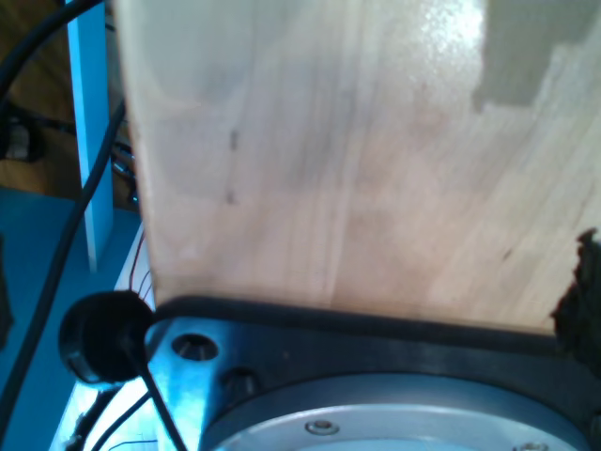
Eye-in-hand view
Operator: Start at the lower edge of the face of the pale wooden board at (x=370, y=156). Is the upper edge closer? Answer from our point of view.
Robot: yes
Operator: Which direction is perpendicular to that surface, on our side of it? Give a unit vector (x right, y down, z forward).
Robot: x=-0.06, y=0.67, z=-0.74
